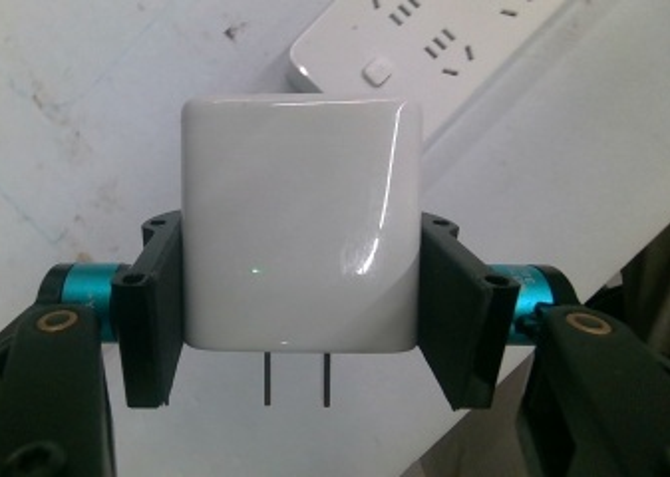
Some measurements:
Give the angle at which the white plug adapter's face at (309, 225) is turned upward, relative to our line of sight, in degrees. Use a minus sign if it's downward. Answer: -1
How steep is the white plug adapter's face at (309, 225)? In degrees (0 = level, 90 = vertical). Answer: 3°
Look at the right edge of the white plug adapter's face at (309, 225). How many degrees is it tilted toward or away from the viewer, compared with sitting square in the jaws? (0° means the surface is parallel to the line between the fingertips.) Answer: toward by 3°
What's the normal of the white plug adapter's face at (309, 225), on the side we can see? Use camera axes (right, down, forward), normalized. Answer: (0.13, 0.05, -0.99)
